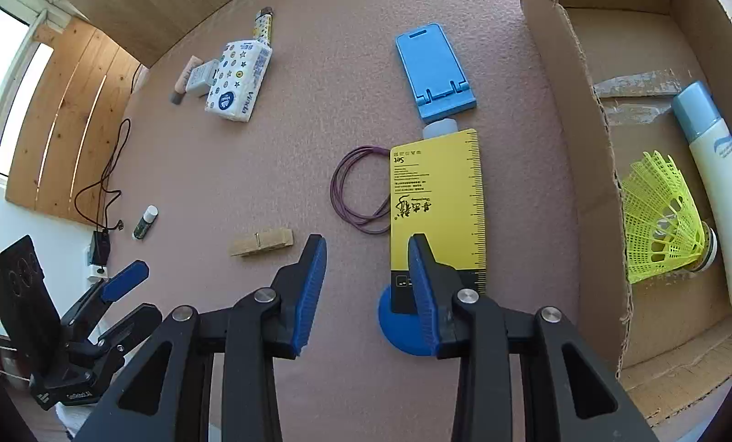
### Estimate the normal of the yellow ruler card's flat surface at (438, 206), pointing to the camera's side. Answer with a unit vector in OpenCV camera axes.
x=-0.42, y=-0.10, z=-0.90

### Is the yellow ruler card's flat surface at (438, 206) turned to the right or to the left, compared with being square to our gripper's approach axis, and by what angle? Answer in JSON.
{"direction": "left", "degrees": 28}

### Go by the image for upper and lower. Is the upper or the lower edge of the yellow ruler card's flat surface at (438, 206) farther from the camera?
Upper.

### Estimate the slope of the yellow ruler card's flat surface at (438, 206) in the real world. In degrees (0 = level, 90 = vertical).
1 degree.

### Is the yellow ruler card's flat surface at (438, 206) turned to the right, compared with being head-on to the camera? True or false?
False.

